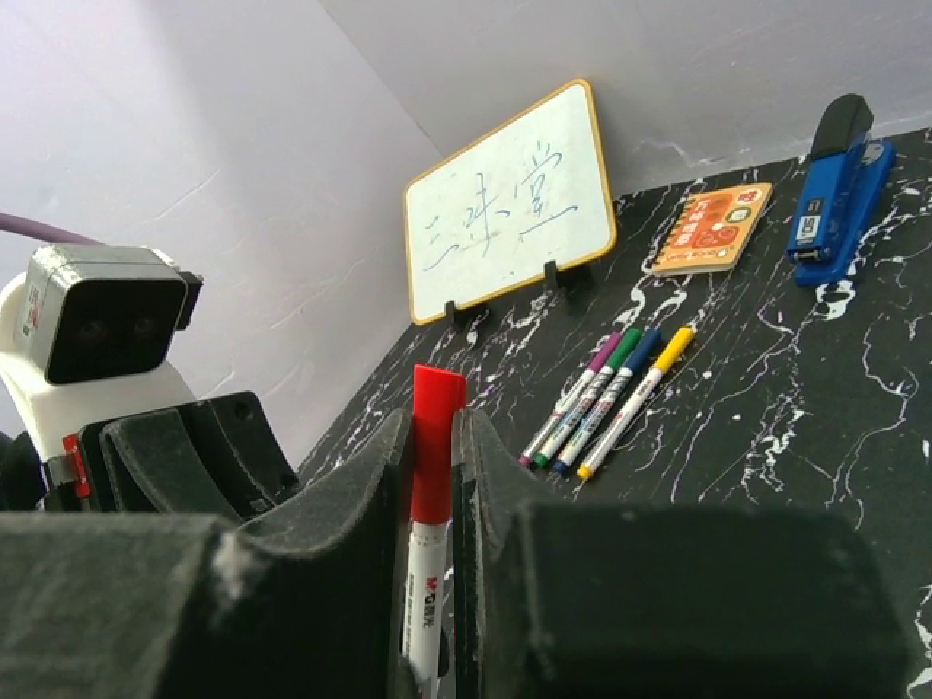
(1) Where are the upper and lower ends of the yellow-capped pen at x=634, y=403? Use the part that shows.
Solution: x=689, y=327 and x=581, y=477
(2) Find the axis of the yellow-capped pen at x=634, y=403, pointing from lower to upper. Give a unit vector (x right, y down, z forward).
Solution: (0.62, -0.75, 0.22)
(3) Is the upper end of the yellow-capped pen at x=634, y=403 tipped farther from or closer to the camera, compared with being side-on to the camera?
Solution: Farther.
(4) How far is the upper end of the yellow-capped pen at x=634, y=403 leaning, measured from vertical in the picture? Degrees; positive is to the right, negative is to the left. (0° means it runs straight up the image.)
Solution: 36
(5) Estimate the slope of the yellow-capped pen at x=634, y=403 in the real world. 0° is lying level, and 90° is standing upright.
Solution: 1°.
